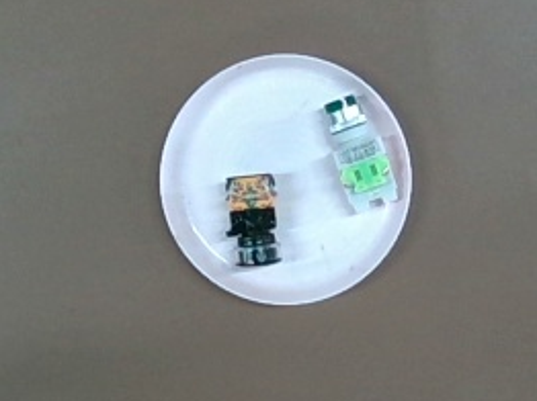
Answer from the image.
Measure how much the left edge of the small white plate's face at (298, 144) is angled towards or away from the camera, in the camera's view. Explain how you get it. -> Normal (right, down, forward): (-0.06, 0.05, -1.00)
Result: away from the camera by 1 deg
